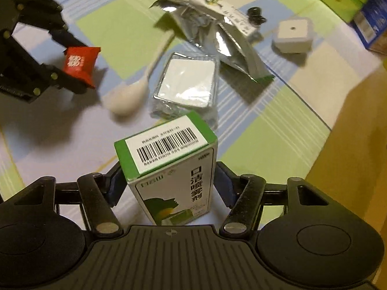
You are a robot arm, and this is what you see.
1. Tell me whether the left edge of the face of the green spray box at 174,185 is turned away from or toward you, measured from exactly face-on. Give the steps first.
Normal (right, down, forward): x=0.47, y=0.66, z=-0.59
Result: toward
